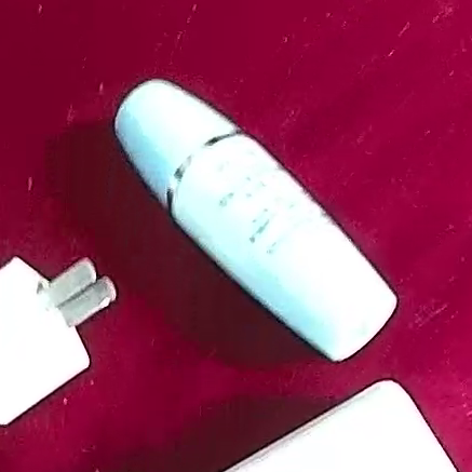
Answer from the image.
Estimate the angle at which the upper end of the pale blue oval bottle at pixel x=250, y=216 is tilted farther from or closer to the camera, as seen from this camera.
Farther from the camera by 24 degrees.

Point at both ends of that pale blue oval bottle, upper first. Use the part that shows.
x=133, y=89 and x=368, y=342

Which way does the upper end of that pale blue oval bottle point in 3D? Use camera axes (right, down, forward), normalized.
x=-0.63, y=-0.68, z=0.37

